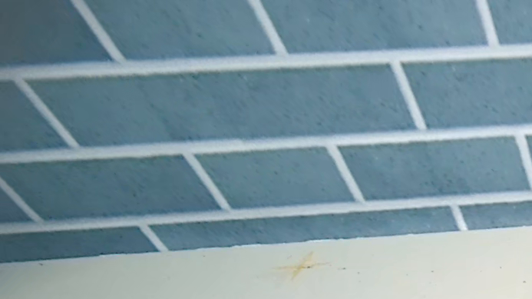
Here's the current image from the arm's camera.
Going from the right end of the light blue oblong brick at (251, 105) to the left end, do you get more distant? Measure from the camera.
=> Yes.
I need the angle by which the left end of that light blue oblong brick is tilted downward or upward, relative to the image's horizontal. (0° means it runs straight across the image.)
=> Downward by 5 degrees.
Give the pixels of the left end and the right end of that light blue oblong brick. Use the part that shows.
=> (55, 120) and (402, 93)
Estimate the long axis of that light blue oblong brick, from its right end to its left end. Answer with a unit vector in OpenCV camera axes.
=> [-0.79, 0.22, 0.57]
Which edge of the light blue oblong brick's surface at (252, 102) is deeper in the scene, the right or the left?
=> The left edge.
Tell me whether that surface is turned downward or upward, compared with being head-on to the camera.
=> Downward.
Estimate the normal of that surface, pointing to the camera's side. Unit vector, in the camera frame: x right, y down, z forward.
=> [-0.44, 0.44, -0.79]
